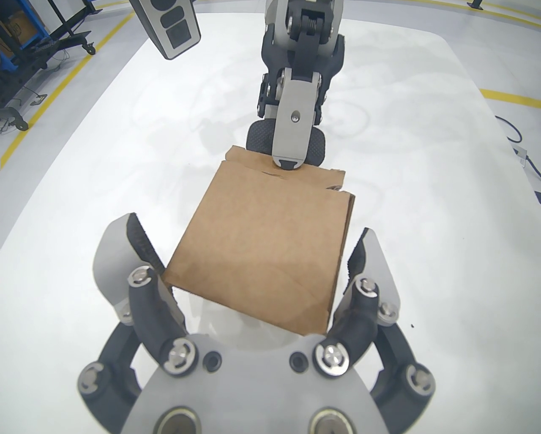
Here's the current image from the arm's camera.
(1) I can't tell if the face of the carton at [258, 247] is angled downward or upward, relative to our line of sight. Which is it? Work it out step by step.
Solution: Normal (right, down, forward): x=0.16, y=-0.46, z=-0.87
Result: Up
